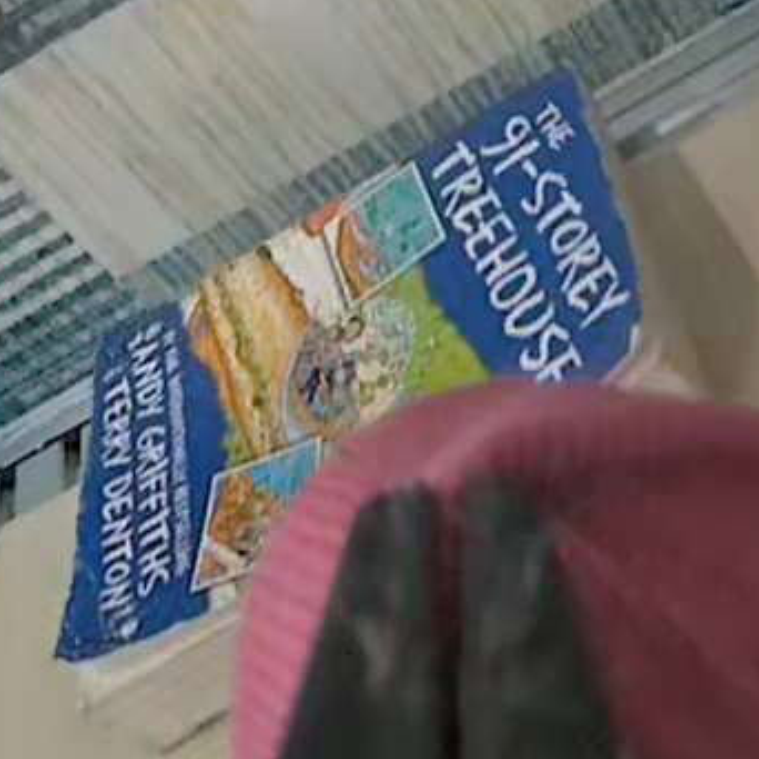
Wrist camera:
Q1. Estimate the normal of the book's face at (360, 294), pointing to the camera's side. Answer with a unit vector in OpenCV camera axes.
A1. x=-0.49, y=-0.55, z=-0.67

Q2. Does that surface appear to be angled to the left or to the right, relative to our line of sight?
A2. To the left.

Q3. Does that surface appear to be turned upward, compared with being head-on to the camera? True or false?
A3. True.

